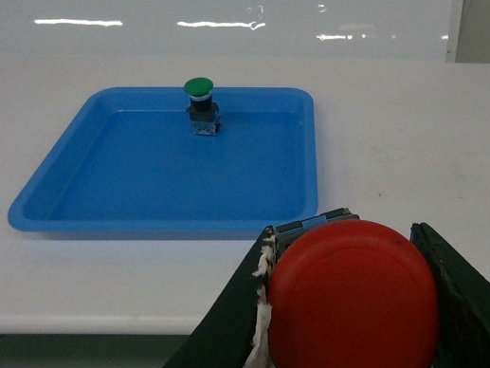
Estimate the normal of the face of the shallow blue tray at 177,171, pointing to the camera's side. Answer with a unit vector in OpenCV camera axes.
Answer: x=-0.10, y=-0.68, z=-0.72
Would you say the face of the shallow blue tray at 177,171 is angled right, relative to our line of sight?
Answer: no
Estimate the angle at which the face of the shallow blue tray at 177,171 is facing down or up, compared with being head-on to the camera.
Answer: up by 47°
